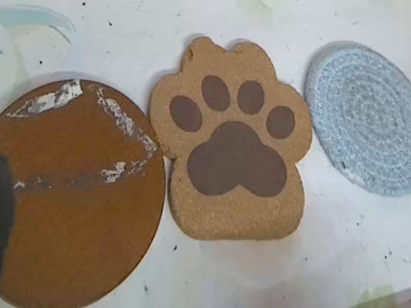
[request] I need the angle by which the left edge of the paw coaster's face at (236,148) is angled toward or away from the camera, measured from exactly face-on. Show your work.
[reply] Normal (right, down, forward): [0.31, -0.30, -0.90]
Result: 22 degrees toward the camera
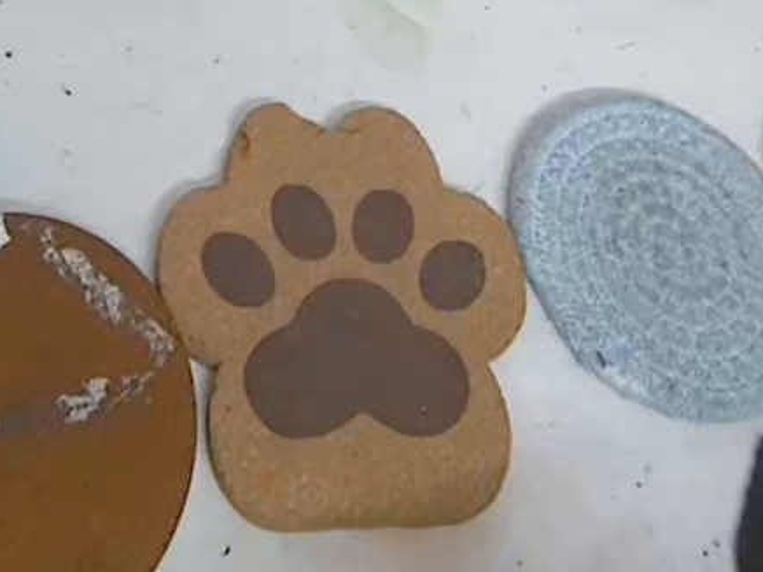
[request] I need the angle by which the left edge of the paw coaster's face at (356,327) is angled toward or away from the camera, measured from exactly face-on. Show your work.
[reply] Normal (right, down, forward): [0.28, -0.37, -0.89]
Result: 16 degrees toward the camera
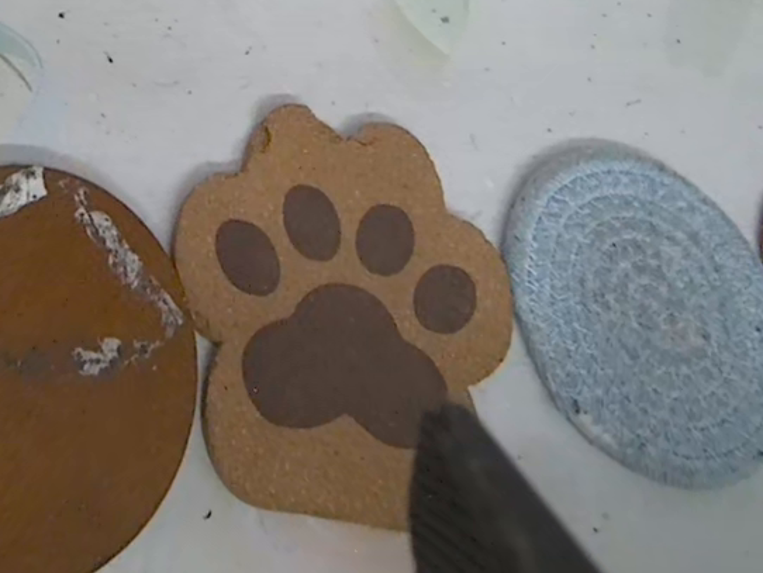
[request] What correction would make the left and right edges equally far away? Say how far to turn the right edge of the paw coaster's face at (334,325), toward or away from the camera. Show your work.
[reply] Normal (right, down, forward): [0.42, -0.22, -0.88]
Result: turn it 23 degrees toward the camera
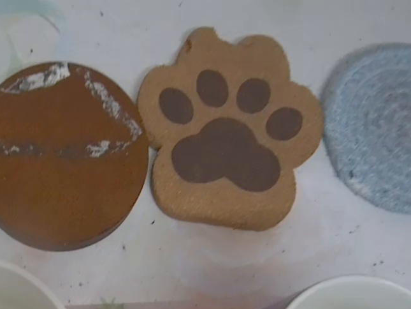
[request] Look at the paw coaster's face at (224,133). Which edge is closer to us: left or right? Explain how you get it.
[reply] Normal (right, down, forward): [0.33, -0.51, -0.80]
Result: the left edge
